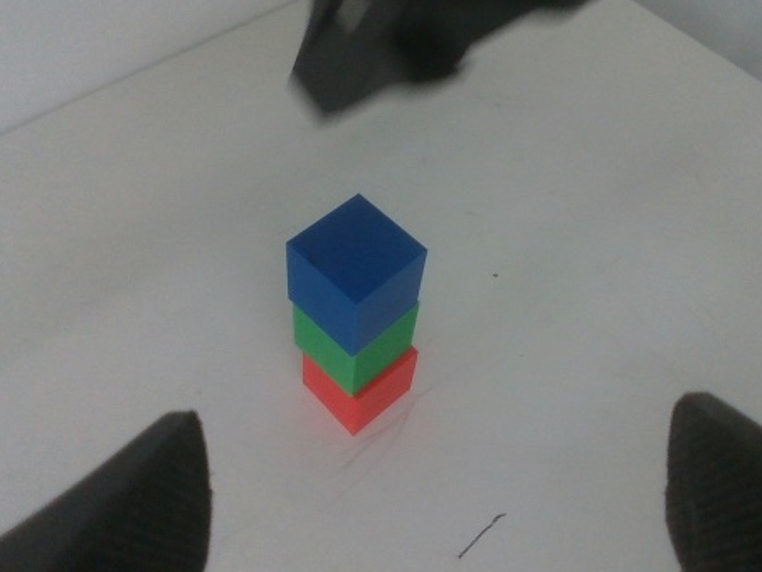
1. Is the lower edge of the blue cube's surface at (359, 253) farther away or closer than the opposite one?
closer
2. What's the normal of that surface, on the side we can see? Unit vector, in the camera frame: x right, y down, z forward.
(0.05, -0.51, -0.86)
